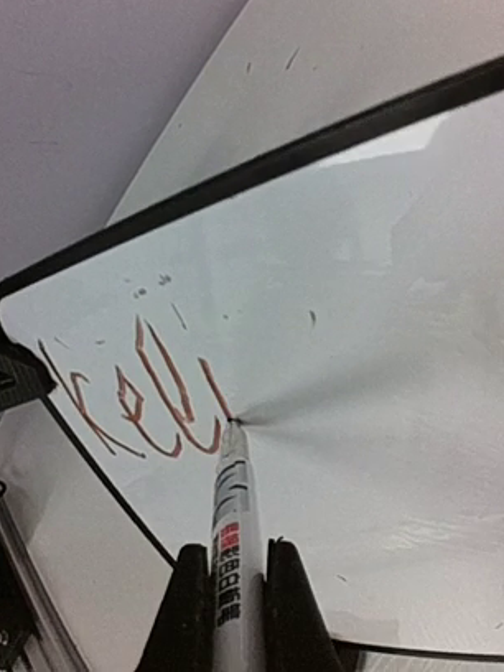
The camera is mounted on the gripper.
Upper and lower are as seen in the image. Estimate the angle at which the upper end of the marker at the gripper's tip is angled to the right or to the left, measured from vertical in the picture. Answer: to the left by 2 degrees
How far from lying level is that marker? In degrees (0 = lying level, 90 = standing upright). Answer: 36 degrees
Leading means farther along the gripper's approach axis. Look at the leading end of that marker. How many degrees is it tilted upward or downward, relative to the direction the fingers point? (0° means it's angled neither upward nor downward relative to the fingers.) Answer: downward by 23 degrees
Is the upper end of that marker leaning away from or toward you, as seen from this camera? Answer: away from me
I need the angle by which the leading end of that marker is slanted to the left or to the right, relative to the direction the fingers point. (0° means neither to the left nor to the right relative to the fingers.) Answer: to the left by 2 degrees
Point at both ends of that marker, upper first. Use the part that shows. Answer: (233, 420) and (241, 671)
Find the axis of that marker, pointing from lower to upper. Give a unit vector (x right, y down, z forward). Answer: (-0.04, -0.15, 0.99)
